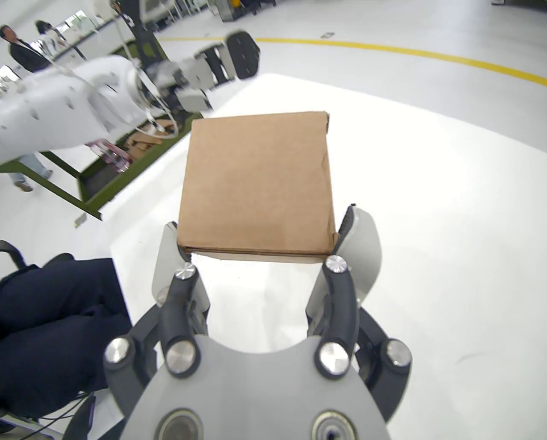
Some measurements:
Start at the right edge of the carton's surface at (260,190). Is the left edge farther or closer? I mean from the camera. Farther
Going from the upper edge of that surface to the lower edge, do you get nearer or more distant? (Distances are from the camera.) Nearer
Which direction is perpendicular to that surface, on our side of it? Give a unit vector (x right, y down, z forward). (-0.09, -0.26, -0.96)
